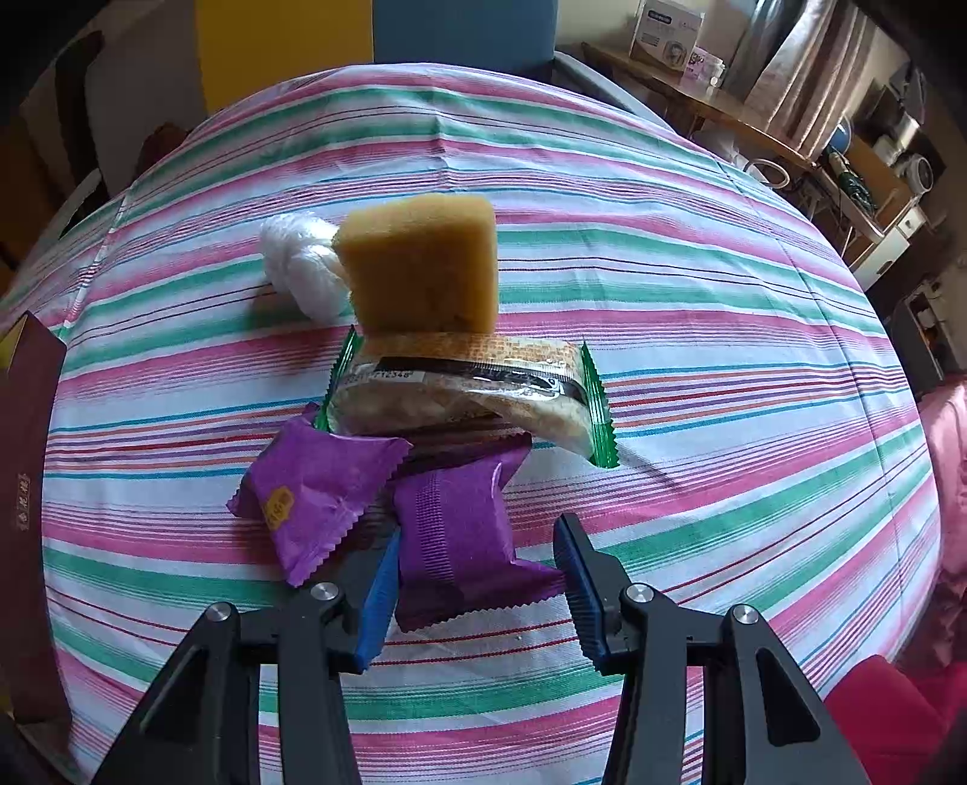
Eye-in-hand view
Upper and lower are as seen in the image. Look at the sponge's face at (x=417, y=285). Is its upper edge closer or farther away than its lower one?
Closer.
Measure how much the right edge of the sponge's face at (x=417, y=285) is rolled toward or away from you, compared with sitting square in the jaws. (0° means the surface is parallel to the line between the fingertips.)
2 deg toward.
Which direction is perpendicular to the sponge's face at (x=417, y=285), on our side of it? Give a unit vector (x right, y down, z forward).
[-0.03, 0.83, -0.55]
